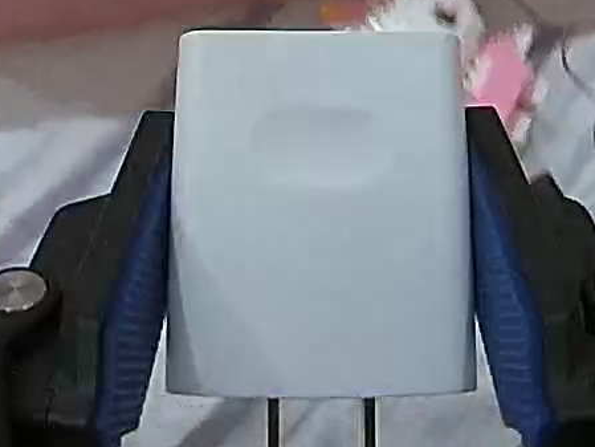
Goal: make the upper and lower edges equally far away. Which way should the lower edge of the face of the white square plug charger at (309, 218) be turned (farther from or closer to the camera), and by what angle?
Turn it 6° farther from the camera.
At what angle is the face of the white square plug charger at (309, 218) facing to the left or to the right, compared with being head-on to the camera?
2° left.
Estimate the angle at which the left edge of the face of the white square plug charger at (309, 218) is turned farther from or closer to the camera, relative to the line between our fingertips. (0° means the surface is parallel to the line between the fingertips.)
3° farther.
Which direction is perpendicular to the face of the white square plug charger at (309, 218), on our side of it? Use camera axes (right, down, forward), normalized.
[-0.05, -0.09, -0.99]
